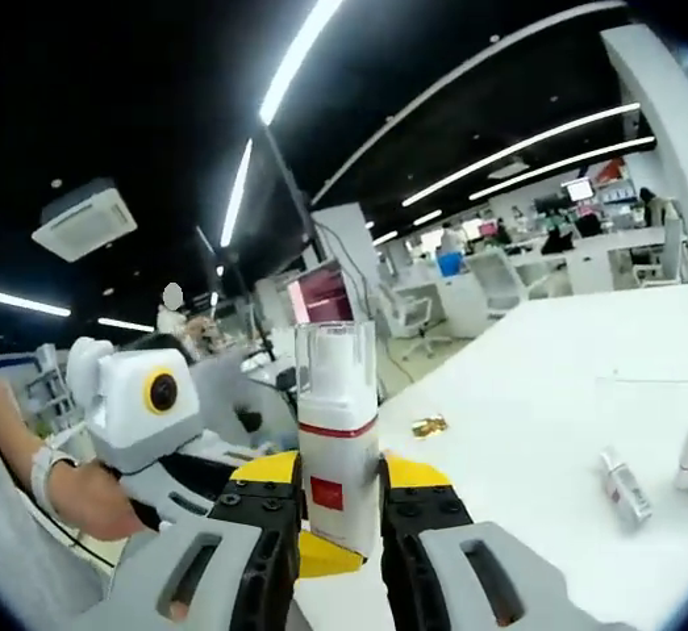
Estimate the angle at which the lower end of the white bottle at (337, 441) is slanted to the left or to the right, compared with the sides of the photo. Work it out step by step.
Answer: Ends: lower (348, 558); upper (328, 322)
Result: Right by 5°
